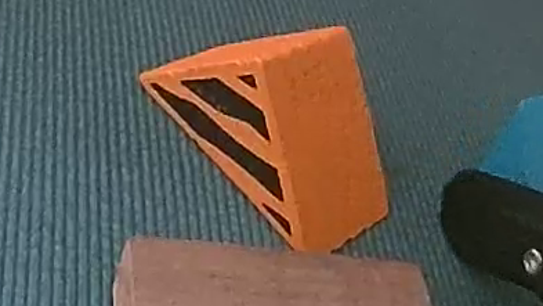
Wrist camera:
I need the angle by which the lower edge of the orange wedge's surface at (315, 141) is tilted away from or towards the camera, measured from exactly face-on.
0 degrees.
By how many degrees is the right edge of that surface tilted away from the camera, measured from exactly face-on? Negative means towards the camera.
46
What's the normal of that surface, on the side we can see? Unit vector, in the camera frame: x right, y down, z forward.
[0.69, 0.01, -0.73]
